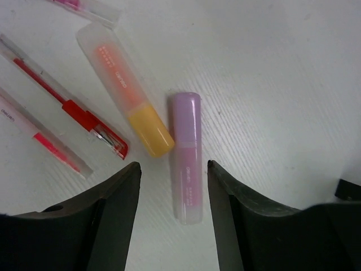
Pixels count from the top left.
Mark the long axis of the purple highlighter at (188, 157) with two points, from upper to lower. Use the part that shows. (186, 92) and (191, 224)
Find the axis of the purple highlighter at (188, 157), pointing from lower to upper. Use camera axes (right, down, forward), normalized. [-0.04, -0.96, -0.29]
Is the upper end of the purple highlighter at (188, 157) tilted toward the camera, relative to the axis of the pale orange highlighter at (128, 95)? yes
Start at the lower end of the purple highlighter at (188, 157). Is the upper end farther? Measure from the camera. no
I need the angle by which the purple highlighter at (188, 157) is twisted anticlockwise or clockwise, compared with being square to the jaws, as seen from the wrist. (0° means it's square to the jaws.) anticlockwise by 2°
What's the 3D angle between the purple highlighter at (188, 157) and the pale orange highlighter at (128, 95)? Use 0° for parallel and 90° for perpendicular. 31°
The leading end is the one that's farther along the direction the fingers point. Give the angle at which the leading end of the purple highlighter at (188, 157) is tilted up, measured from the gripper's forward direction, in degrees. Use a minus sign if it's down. 57
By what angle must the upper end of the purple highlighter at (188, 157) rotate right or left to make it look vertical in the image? turn it right by 2°
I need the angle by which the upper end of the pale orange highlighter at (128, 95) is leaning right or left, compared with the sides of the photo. left by 32°
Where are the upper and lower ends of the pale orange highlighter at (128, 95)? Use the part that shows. (86, 26) and (165, 153)
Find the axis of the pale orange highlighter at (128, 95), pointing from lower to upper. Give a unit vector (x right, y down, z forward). [-0.52, -0.85, -0.07]
